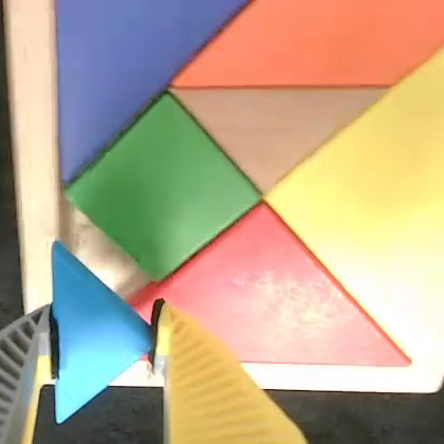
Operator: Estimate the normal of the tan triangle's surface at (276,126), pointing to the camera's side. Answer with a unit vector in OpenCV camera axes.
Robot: x=0.15, y=0.36, z=-0.92
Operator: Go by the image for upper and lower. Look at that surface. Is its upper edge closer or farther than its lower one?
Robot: Closer
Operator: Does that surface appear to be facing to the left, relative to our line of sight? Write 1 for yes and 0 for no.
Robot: 0
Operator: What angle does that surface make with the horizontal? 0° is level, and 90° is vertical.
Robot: 1 degree
